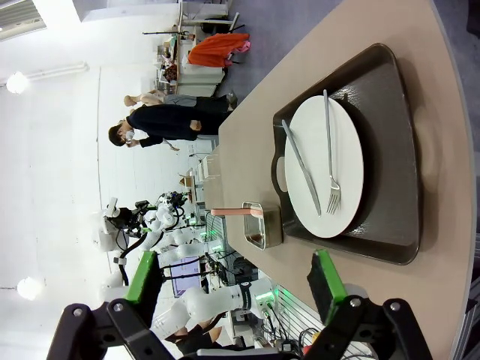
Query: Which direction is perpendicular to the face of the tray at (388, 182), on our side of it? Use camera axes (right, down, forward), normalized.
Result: (-0.93, 0.08, -0.36)
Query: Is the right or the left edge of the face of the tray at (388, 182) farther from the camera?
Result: Left
